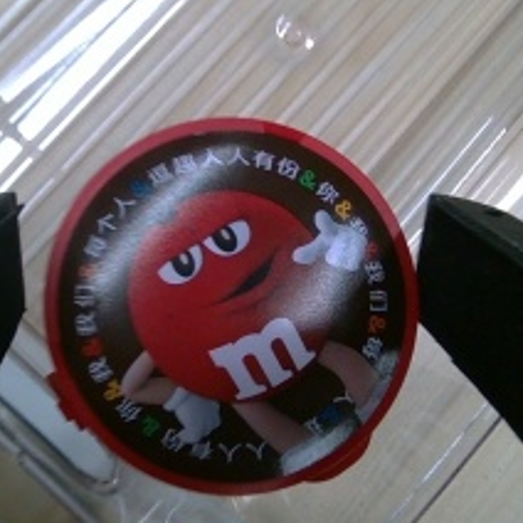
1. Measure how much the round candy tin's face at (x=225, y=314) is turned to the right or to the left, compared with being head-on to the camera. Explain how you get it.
Normal (right, down, forward): x=0.14, y=-0.01, z=-0.99
Result: to the right by 4 degrees
